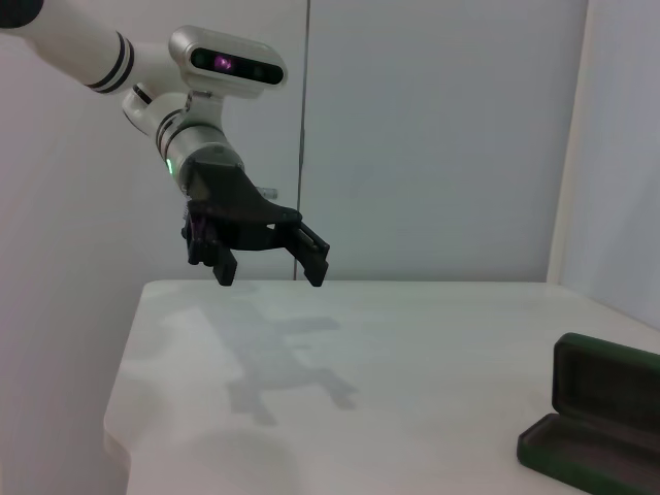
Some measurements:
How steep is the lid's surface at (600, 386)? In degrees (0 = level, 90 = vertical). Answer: 89°
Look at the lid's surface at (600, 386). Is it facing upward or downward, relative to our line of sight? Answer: Downward
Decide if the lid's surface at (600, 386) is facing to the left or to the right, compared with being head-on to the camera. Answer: To the left
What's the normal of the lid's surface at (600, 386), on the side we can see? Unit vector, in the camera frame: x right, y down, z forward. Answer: [-0.69, 0.09, -0.72]
